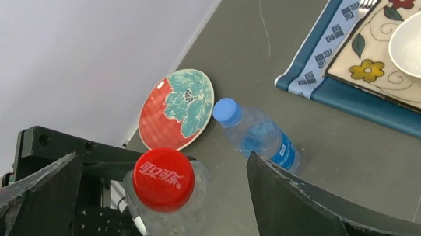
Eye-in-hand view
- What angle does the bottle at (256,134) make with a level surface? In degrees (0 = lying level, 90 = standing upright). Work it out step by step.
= Ends: right (301,166); left (214,105)
Axis, left to right (right, down, forward): (0.64, 0.42, 0.64)
Up: (-0.52, -0.41, -0.75)
Result: 80°
